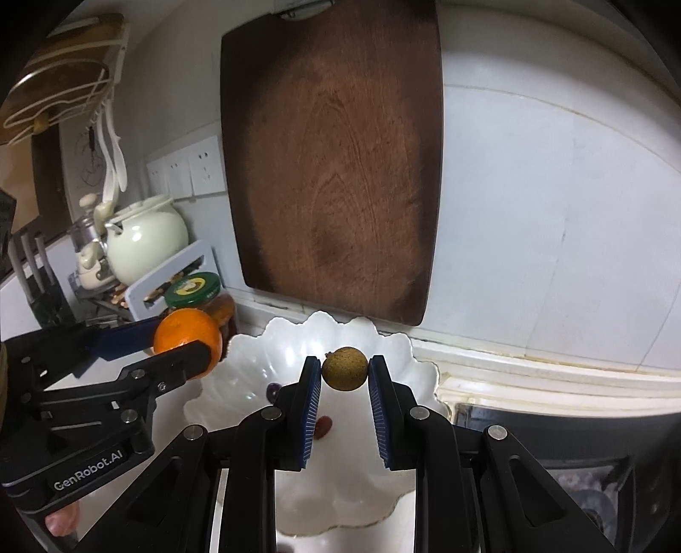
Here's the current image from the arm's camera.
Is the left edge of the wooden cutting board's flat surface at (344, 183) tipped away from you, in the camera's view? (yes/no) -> Yes.
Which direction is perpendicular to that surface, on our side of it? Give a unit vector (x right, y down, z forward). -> x=-0.41, y=0.44, z=-0.80
